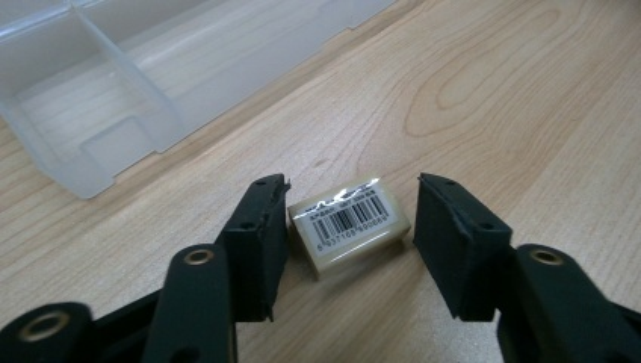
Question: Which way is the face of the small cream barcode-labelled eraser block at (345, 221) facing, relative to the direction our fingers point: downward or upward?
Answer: Upward.

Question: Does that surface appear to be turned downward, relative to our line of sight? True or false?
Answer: False.

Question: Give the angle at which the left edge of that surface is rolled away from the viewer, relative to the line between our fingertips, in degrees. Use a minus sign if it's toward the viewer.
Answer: -3

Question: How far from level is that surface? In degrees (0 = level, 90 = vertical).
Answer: 2°.

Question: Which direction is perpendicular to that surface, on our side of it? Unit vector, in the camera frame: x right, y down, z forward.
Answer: x=0.05, y=-0.46, z=-0.89

